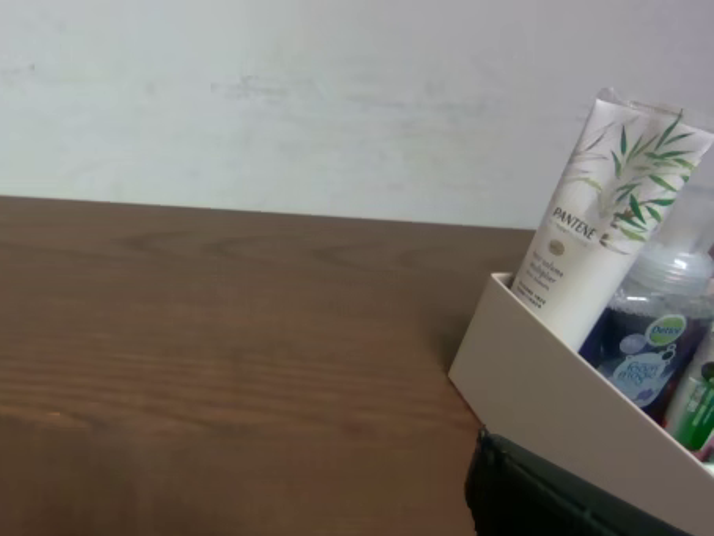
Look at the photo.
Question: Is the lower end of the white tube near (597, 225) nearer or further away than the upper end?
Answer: further away

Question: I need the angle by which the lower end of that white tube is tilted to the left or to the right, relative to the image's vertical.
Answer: 28° to the left

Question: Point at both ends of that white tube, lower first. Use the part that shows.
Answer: (540, 335) and (665, 97)

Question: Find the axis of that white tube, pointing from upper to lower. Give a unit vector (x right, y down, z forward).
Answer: x=-0.26, y=0.89, z=0.37

